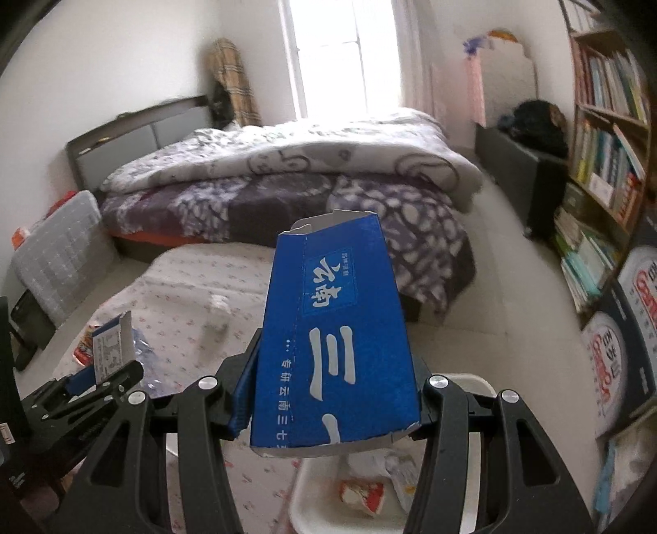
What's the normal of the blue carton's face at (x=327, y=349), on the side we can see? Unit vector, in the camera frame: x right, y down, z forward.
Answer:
[-0.19, -0.68, -0.71]
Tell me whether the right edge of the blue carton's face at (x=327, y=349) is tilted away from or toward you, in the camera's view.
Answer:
Toward me
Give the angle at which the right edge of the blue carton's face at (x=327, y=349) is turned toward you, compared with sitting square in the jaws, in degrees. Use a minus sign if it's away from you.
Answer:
12
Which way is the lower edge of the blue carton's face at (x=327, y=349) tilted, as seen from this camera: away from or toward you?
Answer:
Toward me
